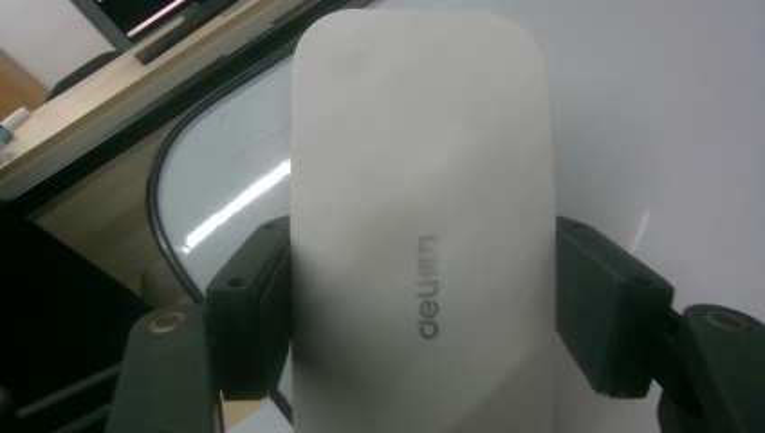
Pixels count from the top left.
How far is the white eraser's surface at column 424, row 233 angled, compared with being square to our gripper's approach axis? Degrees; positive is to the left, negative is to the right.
-3

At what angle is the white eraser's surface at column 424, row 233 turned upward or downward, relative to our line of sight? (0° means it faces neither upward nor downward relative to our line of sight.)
Upward by 3 degrees.

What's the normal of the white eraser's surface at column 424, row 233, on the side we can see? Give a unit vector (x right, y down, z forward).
[0.04, -0.10, -0.99]

